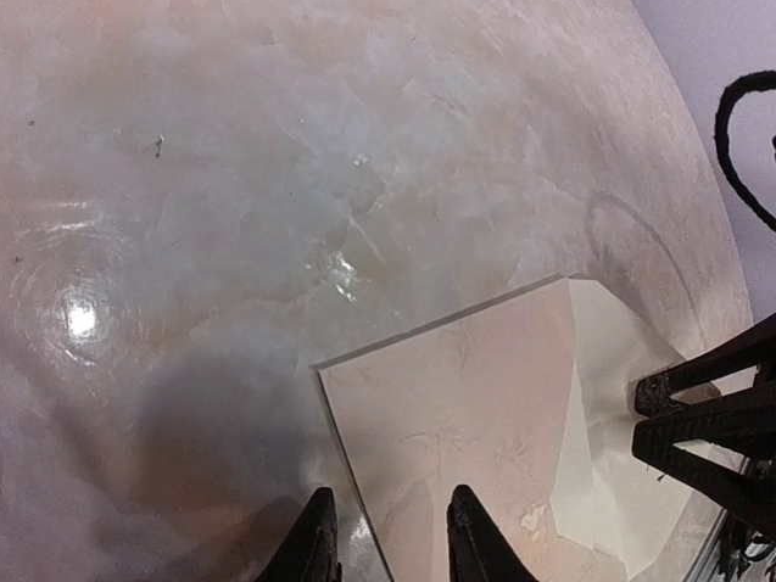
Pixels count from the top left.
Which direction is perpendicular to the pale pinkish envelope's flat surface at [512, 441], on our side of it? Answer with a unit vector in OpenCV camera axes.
[0.51, -0.20, -0.84]
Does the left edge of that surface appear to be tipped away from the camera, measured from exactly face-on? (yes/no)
no
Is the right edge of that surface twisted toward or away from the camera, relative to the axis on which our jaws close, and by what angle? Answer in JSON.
{"direction": "away", "degrees": 31}
